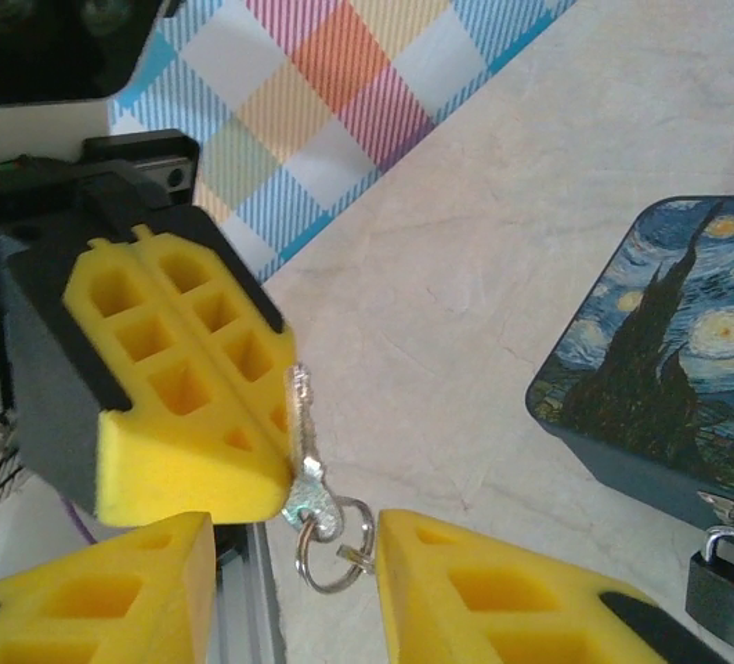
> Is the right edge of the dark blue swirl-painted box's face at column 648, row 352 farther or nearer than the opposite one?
nearer
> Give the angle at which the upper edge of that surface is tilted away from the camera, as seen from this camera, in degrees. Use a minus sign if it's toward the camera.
34
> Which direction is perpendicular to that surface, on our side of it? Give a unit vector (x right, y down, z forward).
[-0.59, -0.56, -0.59]
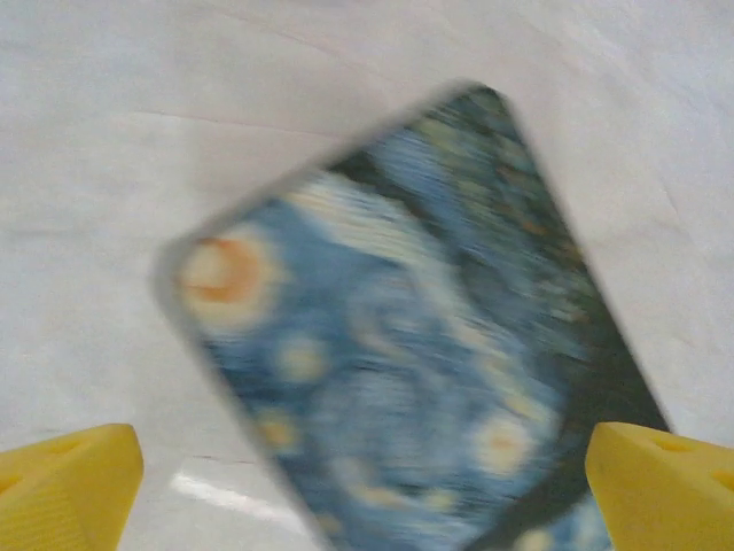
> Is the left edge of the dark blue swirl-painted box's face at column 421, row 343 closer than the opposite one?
yes
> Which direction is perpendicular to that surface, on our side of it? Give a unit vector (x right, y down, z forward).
[0.14, 0.07, -0.99]
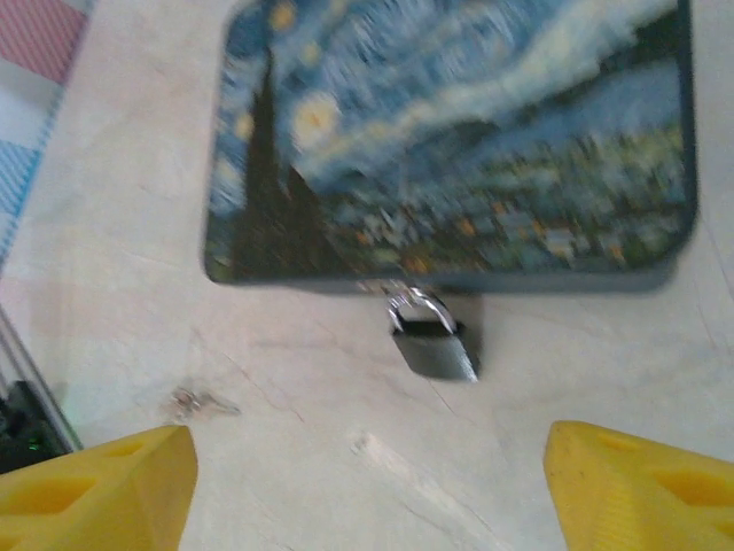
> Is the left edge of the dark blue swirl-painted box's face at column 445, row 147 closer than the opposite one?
no
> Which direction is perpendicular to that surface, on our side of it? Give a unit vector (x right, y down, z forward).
[-0.55, -0.13, -0.83]
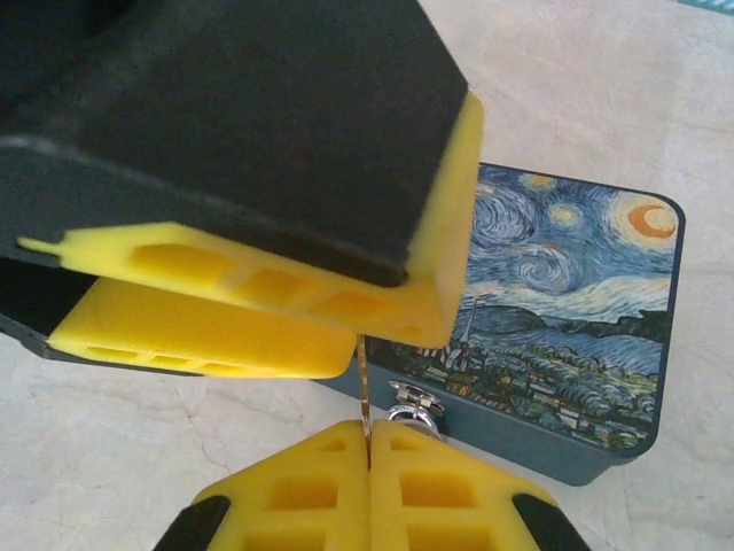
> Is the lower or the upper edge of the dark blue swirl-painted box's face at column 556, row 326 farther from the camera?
the upper edge
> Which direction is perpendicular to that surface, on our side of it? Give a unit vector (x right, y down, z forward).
[-0.17, -0.55, -0.82]
